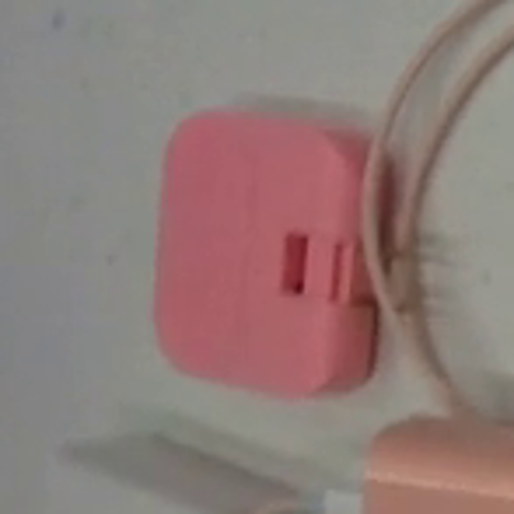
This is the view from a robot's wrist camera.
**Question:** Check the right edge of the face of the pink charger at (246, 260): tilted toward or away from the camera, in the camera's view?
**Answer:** toward the camera

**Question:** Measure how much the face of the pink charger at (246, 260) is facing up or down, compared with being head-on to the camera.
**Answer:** down by 2°

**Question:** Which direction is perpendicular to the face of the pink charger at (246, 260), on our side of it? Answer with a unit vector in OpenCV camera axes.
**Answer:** (-0.71, 0.03, -0.70)

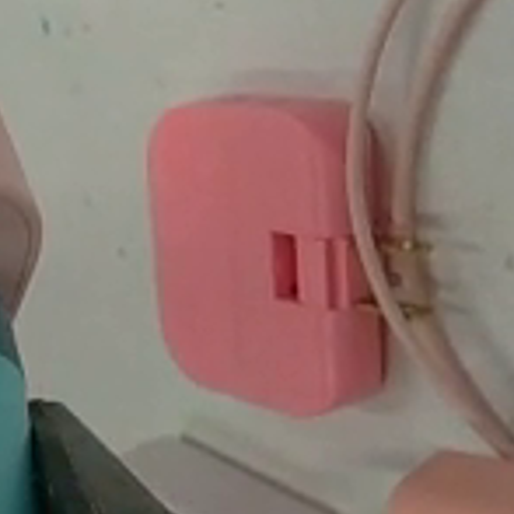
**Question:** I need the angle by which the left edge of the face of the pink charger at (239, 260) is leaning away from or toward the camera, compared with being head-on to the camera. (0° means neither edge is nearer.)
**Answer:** away from the camera by 47°

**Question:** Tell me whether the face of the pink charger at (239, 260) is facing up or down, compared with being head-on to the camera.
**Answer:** down

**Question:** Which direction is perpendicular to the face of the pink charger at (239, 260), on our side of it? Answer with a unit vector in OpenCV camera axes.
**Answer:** (-0.71, 0.21, -0.67)

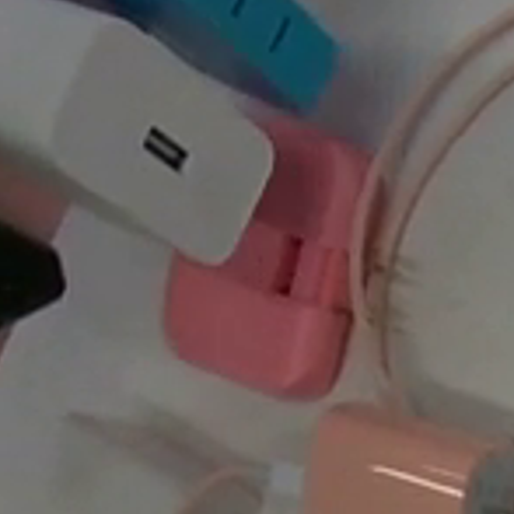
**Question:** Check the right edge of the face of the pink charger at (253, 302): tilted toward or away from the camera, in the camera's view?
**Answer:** toward the camera

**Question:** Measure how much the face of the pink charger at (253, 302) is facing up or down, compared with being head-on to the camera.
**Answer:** up by 9°

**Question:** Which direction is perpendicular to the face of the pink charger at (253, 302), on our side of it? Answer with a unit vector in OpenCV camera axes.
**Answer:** (-0.68, -0.14, -0.72)

